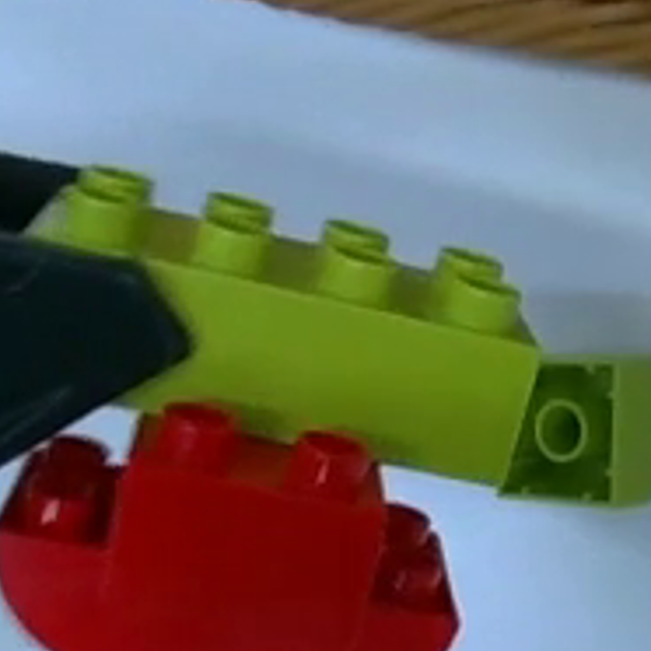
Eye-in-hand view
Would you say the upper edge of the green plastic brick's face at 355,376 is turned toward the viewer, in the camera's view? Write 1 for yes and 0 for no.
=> 1
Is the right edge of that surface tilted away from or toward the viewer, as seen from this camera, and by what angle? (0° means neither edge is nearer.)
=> 3° away
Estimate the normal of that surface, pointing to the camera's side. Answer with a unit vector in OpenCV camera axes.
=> x=0.03, y=0.20, z=-0.98
